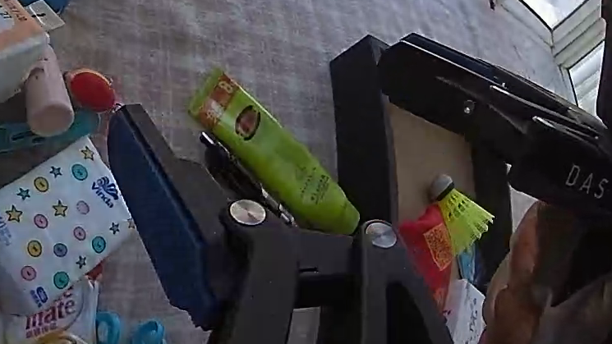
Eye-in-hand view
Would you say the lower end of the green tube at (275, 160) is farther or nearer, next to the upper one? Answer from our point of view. Farther
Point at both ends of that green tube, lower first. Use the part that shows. (348, 237) and (199, 85)
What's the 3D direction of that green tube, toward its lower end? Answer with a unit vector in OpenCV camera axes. x=0.67, y=0.65, z=0.36
